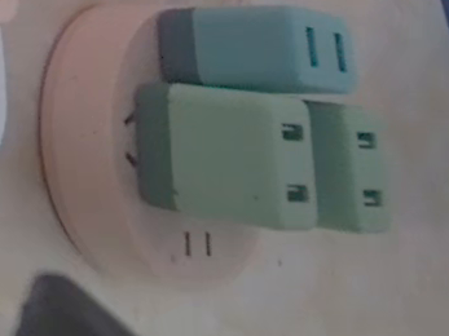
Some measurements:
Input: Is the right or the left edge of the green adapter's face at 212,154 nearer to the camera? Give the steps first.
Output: Normal (right, down, forward): [-0.44, 0.05, -0.89]
Result: the right edge
